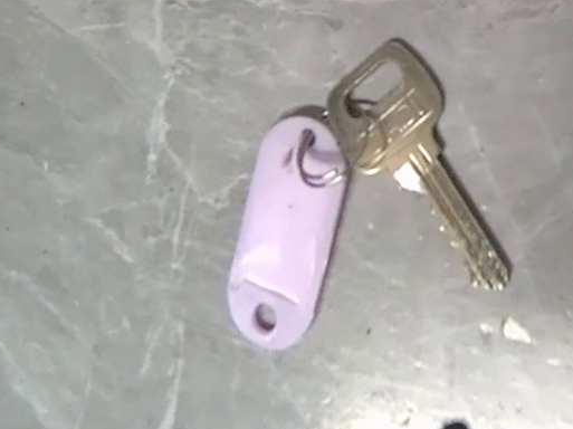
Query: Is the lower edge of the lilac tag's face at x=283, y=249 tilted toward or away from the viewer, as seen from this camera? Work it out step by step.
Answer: Normal (right, down, forward): (-0.53, 0.25, -0.81)
Result: away
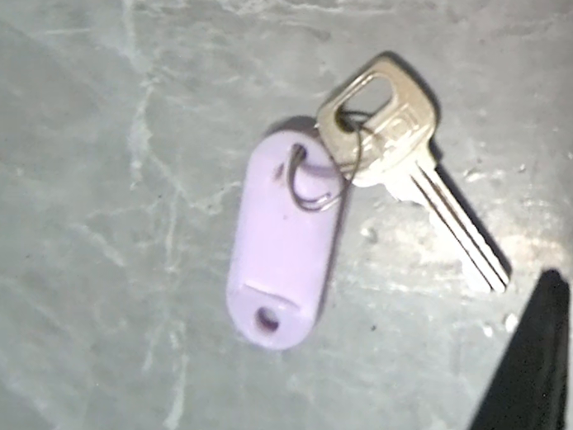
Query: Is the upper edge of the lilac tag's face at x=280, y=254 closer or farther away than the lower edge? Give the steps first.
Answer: Normal (right, down, forward): (-0.54, 0.46, -0.70)
Result: closer
